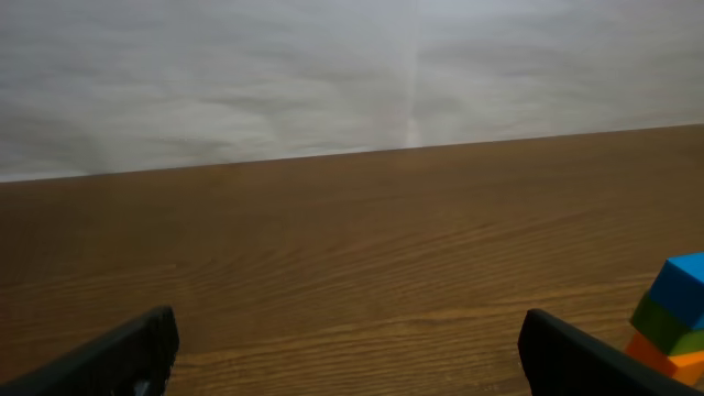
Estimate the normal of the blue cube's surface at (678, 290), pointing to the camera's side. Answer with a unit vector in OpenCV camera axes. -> [-0.98, 0.00, -0.21]
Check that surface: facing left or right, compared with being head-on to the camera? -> left
